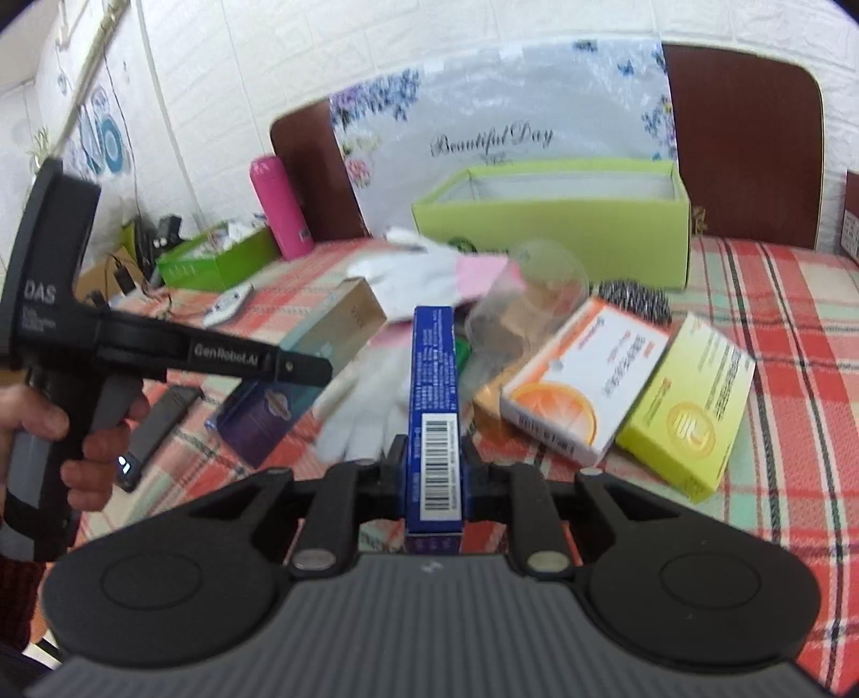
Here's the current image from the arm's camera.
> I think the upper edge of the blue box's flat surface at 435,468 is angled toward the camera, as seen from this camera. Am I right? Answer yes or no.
No.
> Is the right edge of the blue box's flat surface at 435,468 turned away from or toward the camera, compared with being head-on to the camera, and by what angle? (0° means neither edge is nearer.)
9° toward the camera.
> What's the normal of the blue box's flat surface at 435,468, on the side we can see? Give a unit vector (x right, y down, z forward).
(-0.13, -0.84, -0.53)
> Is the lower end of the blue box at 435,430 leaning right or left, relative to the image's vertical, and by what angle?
0°.
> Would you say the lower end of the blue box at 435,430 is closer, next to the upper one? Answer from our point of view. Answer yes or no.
Yes.
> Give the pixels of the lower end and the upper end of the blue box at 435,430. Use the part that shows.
436,554 and 435,306
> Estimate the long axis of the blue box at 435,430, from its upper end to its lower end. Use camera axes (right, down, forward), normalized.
(-0.01, 0.59, -0.81)
